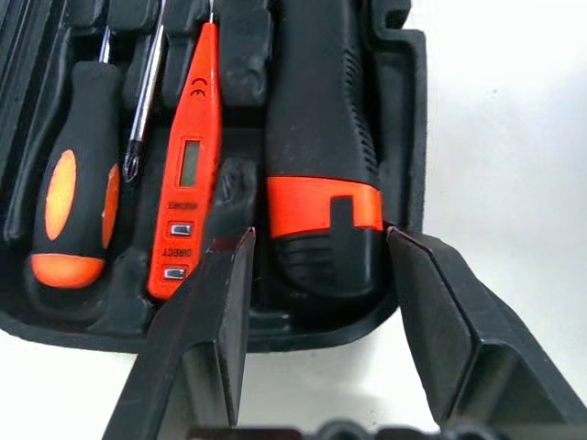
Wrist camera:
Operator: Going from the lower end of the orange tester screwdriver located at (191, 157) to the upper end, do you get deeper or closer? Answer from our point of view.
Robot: Deeper.
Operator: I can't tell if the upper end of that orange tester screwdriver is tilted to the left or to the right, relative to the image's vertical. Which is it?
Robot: Right.
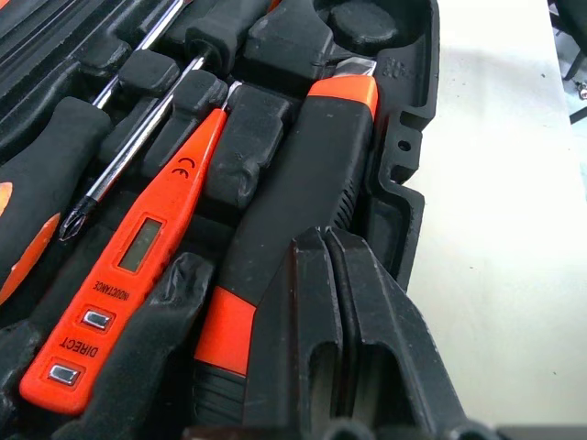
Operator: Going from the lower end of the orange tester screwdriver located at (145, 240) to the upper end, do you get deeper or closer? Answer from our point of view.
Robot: Deeper.
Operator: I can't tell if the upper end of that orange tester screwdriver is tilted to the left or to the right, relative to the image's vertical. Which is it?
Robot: Right.
